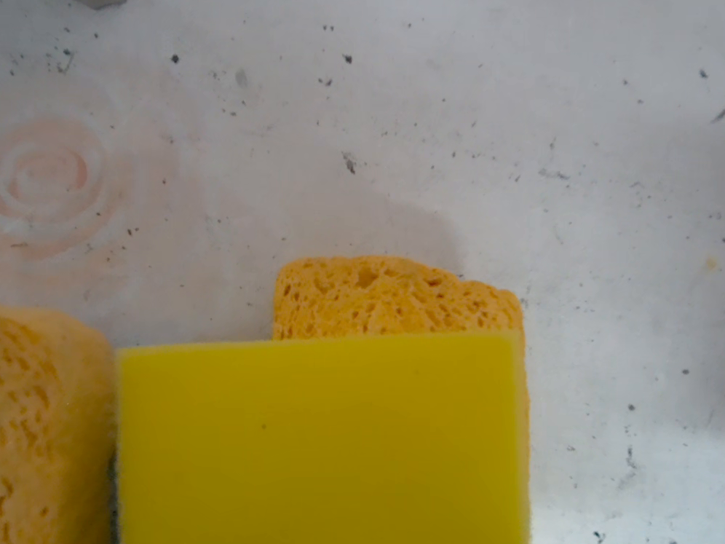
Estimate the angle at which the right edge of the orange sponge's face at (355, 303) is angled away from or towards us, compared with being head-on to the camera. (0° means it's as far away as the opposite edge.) 6° away
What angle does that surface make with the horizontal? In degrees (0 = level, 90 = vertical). 7°
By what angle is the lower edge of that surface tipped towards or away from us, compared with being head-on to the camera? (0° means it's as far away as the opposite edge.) 11° towards
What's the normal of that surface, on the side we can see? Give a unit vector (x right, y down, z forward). [0.11, -0.26, -0.96]
